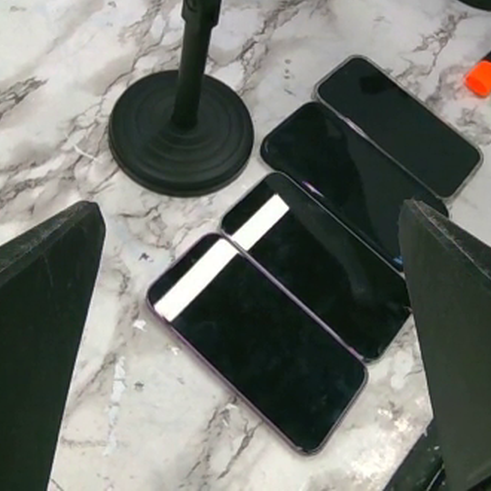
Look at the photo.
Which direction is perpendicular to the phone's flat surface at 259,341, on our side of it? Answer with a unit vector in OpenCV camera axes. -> [0.17, -0.38, -0.91]
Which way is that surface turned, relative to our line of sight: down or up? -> up
